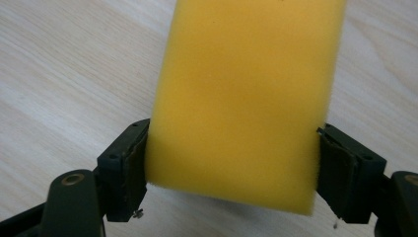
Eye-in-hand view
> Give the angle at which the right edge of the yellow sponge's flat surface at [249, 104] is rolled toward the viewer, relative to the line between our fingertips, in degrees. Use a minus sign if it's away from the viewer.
1
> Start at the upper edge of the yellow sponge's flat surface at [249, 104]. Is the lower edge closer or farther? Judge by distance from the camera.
Closer.
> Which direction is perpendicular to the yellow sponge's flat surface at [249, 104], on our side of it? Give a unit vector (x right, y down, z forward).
(-0.01, -0.08, -1.00)
